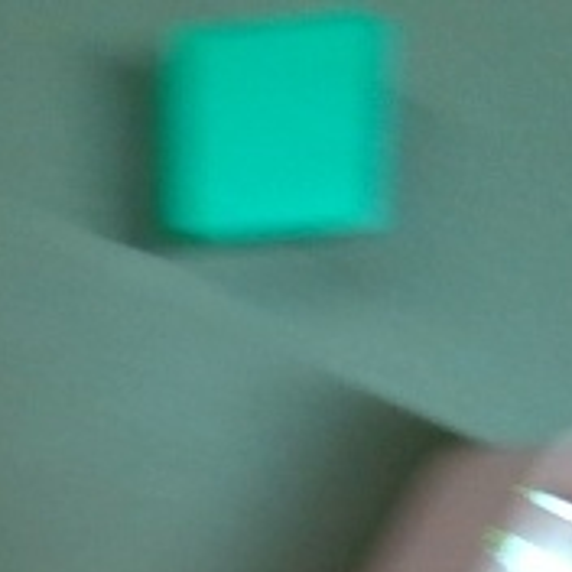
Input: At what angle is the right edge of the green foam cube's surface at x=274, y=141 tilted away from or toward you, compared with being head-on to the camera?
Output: 11 degrees away from me
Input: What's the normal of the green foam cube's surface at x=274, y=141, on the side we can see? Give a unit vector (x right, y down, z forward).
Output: (0.20, -0.02, -0.98)
